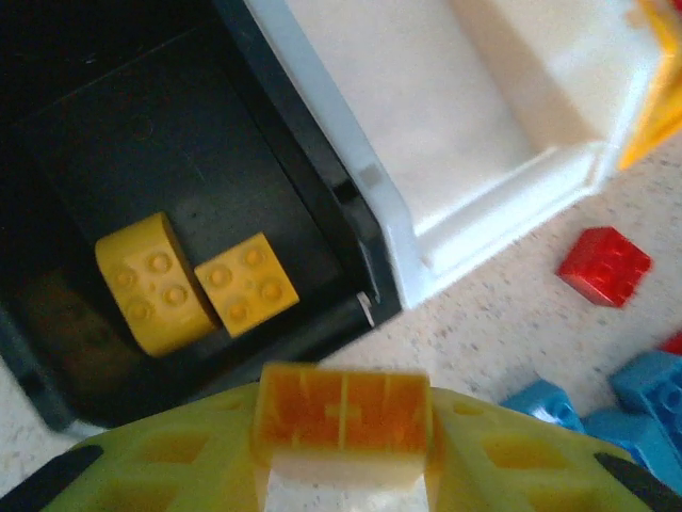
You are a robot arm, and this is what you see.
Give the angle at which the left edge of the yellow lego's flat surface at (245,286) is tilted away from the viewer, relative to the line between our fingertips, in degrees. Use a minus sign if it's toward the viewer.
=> -7
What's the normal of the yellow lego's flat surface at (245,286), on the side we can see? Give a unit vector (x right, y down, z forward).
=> (0.10, 0.00, -0.99)
